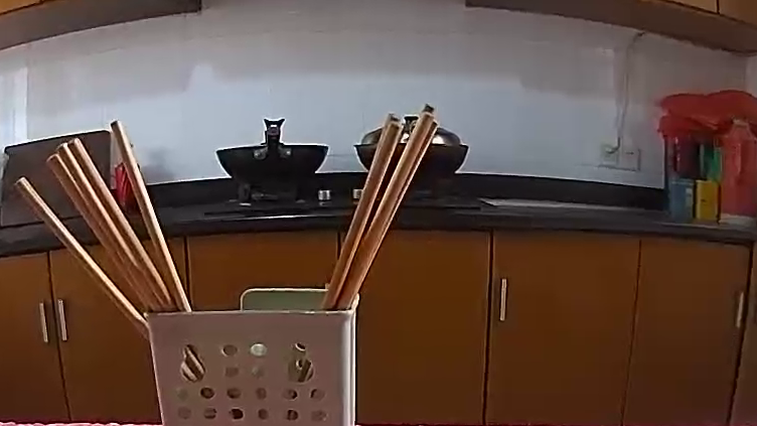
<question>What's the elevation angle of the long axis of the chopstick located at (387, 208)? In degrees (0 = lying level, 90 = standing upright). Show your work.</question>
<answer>Ends: lower (341, 310); upper (435, 108)
Axis, upper to lower (right, down, forward): (-0.41, 0.89, 0.19)
Up: (0.01, -1.00, -0.07)
Result: 65 degrees.</answer>
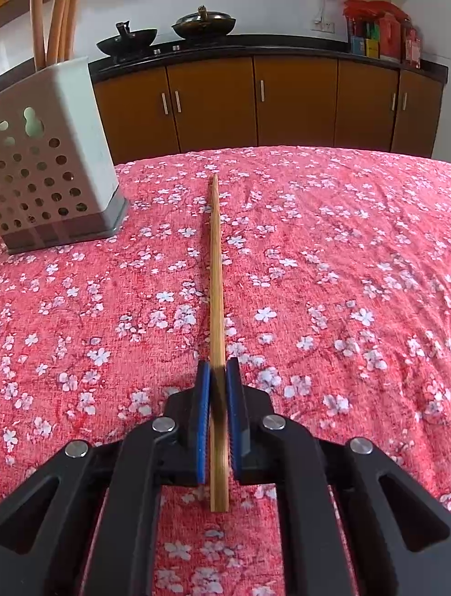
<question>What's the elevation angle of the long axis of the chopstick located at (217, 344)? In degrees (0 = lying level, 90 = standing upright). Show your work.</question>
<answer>Ends: upper (214, 174); lower (221, 511)
Axis, lower to upper (right, down, forward): (-0.03, -0.75, 0.66)
Up: (-0.07, -0.64, -0.76)
Result: 1 degree.</answer>
